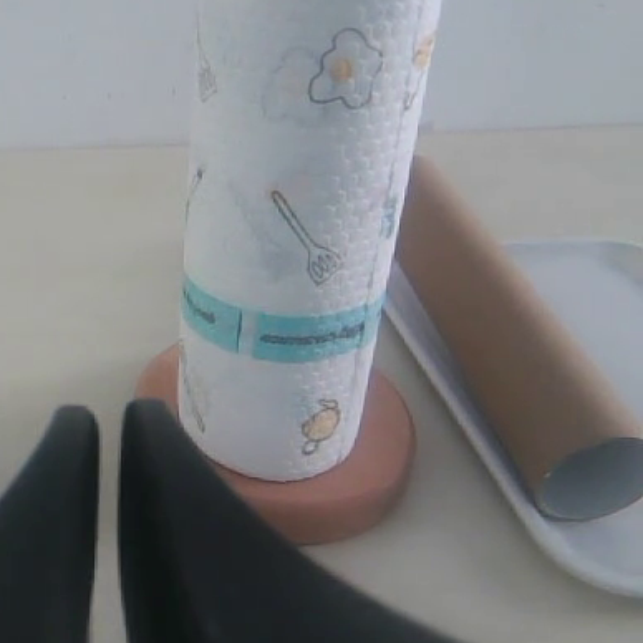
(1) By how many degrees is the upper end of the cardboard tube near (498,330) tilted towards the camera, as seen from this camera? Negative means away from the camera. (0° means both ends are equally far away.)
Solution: -44
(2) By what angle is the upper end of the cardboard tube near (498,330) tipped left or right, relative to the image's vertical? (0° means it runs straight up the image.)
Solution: 32° left
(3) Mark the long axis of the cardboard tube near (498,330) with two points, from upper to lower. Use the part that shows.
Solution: (396,169) and (613,512)
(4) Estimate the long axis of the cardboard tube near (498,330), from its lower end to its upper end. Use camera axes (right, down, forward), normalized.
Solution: [-0.23, -0.65, 0.72]
